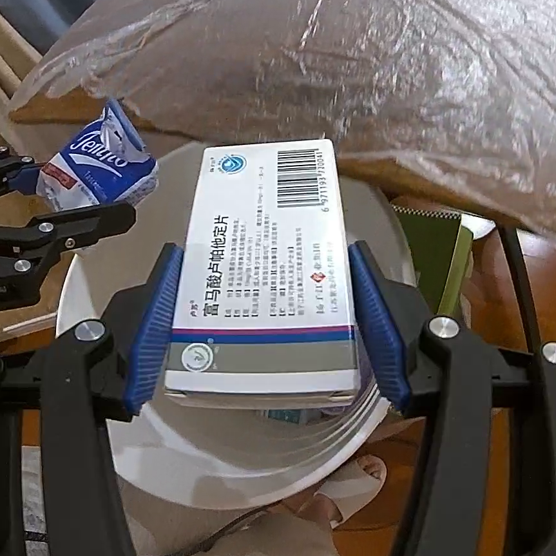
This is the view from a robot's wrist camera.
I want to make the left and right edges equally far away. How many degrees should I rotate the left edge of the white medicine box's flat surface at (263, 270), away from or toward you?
Turn it 7 deg toward me
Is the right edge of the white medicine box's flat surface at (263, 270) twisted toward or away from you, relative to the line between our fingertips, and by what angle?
6 deg toward me
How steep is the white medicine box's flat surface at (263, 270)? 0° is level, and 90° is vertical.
17 deg
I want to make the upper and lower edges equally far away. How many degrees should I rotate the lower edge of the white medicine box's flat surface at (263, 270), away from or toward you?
Turn it 29 deg away from me
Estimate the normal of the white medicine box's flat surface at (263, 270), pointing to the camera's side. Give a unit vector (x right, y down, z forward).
x=-0.08, y=-0.47, z=-0.88
